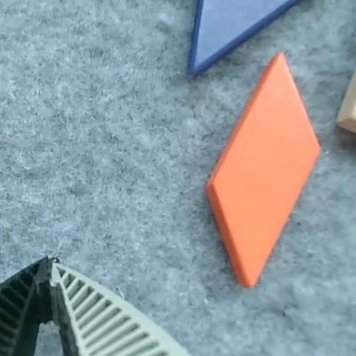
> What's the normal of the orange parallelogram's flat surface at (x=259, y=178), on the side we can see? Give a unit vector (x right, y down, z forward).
x=0.20, y=-0.17, z=-0.97
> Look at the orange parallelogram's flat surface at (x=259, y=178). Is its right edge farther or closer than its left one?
Farther.
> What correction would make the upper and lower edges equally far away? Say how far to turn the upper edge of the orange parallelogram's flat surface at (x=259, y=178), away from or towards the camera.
Turn it 10 degrees towards the camera.
